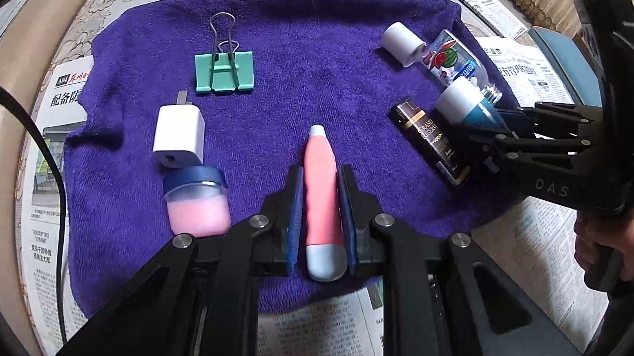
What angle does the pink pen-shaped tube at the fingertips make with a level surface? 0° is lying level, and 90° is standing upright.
4°.
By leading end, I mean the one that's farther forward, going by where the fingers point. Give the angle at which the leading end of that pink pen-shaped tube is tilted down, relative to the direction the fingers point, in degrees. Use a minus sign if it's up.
-37
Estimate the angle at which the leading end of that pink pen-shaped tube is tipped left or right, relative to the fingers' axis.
Left by 5°.
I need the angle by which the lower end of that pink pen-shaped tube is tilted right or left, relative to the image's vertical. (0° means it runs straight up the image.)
Right by 5°.
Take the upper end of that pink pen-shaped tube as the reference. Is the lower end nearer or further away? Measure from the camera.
Nearer.
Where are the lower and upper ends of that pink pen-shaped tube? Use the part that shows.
(x=329, y=281) and (x=316, y=124)
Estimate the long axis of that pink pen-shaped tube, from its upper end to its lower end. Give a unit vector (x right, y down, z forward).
[0.06, 0.92, -0.38]
